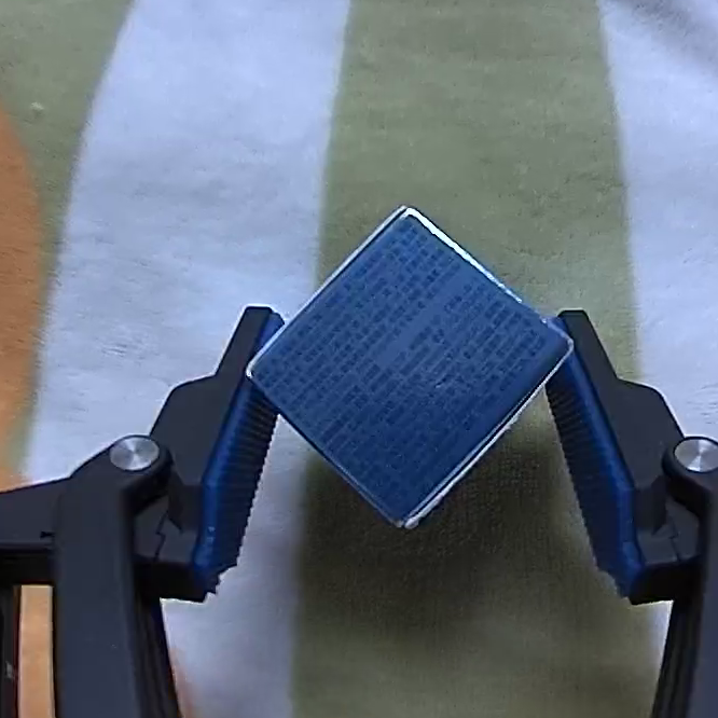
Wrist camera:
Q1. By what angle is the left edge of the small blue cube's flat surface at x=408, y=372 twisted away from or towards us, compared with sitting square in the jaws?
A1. 6 degrees away from us

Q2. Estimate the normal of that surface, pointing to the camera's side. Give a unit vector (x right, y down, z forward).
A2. x=-0.16, y=-0.10, z=-0.98

